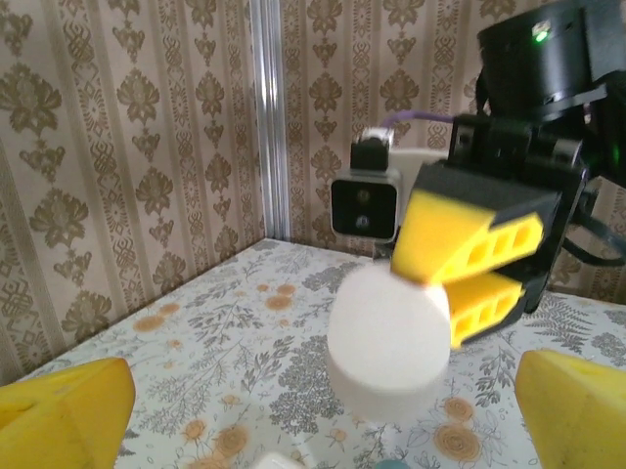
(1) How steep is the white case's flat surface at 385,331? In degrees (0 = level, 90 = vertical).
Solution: 19 degrees
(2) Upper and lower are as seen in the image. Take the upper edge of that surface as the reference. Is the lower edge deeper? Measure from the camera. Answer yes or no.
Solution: no
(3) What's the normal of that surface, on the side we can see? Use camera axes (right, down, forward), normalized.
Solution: [-0.04, -0.77, -0.64]
